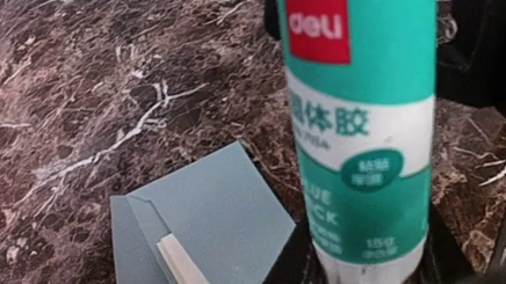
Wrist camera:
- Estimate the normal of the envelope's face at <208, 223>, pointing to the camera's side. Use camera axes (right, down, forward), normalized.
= (-0.03, -0.48, -0.88)
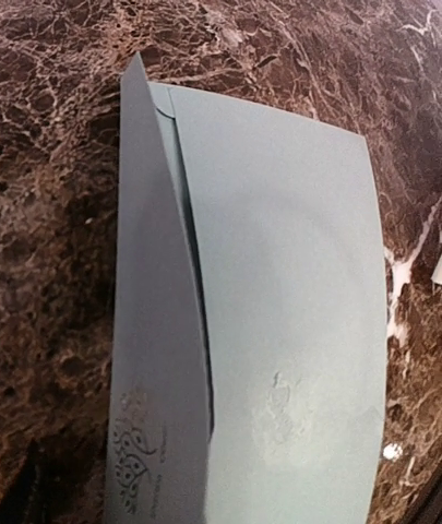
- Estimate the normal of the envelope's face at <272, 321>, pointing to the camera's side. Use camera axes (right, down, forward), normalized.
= (0.50, -0.19, -0.85)
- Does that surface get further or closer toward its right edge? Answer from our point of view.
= Further.
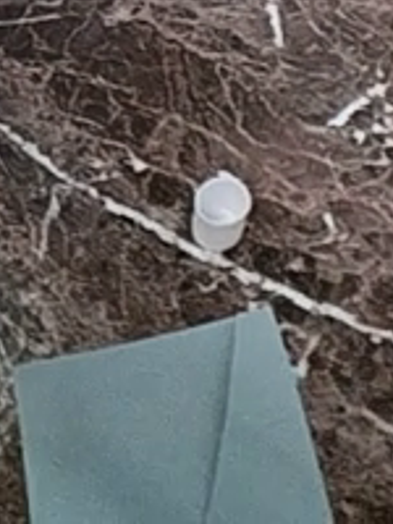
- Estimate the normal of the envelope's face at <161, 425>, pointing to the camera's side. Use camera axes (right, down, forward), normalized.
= (0.10, -0.51, -0.85)
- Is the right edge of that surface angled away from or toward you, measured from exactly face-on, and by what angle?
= Away from me by 6°.
